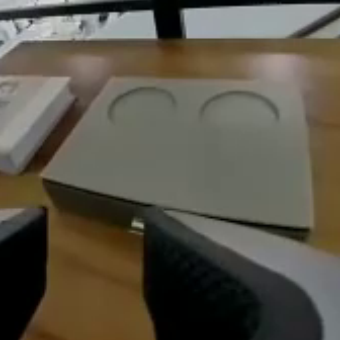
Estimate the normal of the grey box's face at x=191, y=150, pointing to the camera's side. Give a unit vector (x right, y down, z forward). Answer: (-0.10, -0.63, -0.77)
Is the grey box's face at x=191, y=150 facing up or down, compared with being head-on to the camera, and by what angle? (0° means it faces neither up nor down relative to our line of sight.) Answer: 43° up
